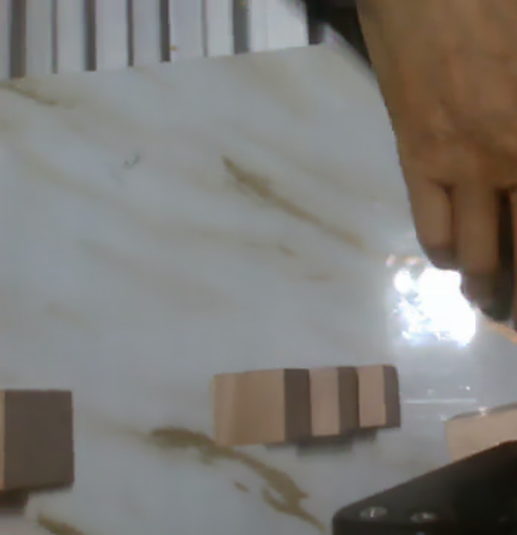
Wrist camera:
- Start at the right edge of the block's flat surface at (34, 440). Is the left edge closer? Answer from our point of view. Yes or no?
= Yes
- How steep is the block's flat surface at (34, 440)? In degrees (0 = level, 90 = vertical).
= 89 degrees
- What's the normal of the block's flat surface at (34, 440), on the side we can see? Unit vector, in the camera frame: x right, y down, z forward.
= (0.92, -0.13, -0.36)
